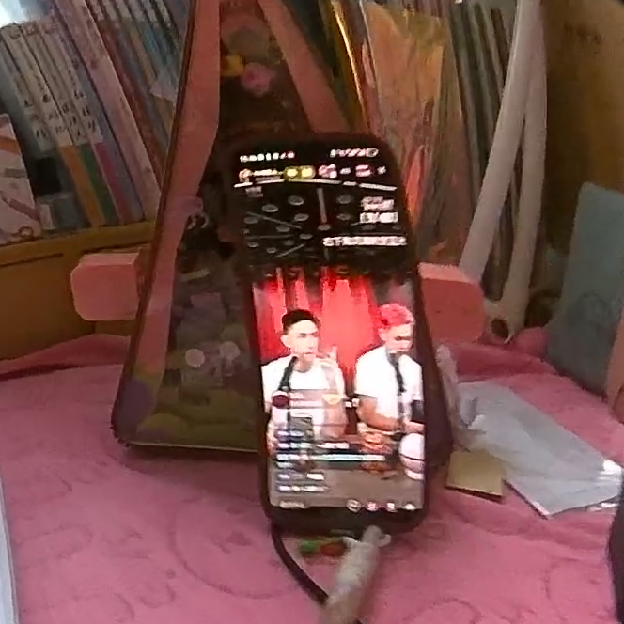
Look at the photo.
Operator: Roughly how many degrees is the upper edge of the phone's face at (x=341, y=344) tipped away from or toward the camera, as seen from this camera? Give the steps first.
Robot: Normal (right, down, forward): (0.04, -0.03, -1.00)
Result: 0 degrees
